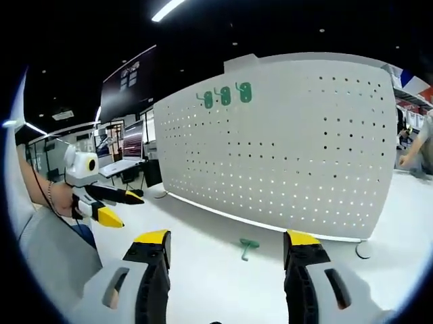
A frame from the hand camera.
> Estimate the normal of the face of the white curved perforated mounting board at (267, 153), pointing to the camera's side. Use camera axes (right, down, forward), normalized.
[-0.61, 0.23, -0.76]
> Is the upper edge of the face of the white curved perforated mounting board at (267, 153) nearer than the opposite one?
yes
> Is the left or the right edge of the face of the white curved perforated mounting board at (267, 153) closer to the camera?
right
